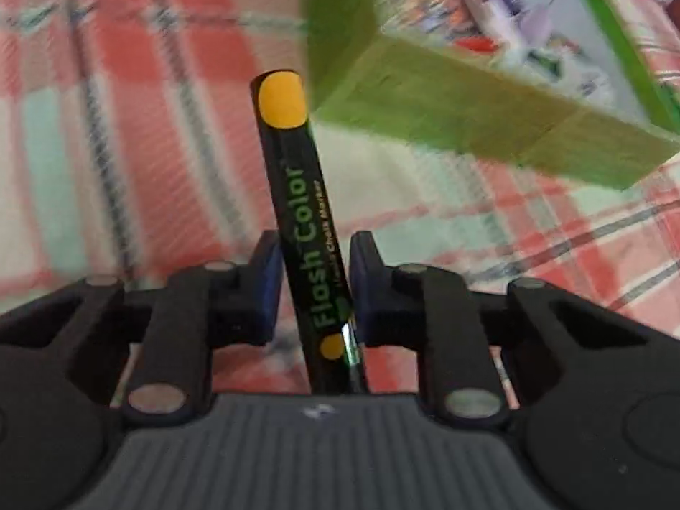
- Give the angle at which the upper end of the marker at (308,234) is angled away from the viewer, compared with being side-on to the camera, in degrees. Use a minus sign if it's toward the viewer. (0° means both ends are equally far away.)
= -2
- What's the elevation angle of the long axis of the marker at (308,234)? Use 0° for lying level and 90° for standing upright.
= 21 degrees
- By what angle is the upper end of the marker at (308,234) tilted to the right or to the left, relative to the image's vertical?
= 12 degrees left
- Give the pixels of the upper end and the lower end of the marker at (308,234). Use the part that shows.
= (275,70) and (342,397)
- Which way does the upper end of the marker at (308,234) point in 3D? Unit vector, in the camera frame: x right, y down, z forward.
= x=-0.20, y=-0.98, z=-0.09
